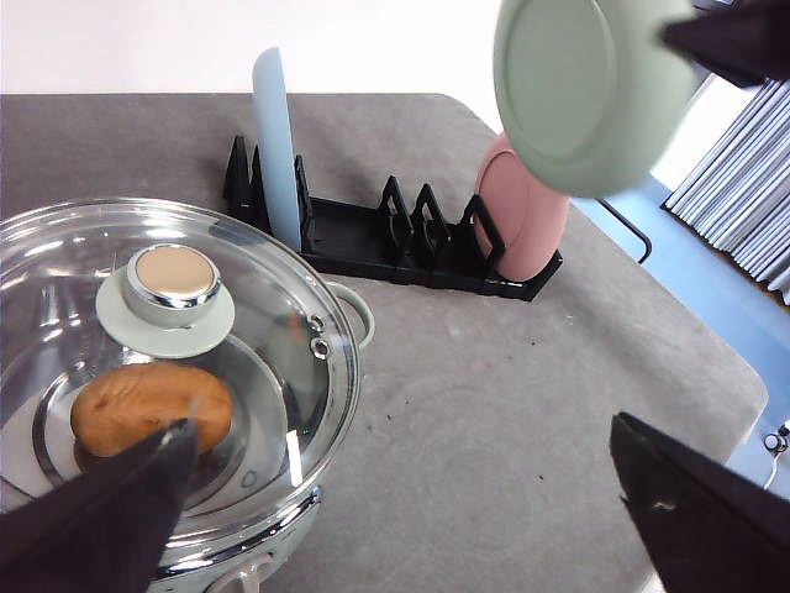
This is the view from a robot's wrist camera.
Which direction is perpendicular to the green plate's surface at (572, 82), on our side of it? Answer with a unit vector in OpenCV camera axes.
x=-0.87, y=0.35, z=-0.36

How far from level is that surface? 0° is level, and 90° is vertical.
70 deg

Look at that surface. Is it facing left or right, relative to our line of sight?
Left

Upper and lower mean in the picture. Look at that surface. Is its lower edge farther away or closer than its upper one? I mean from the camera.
Farther away

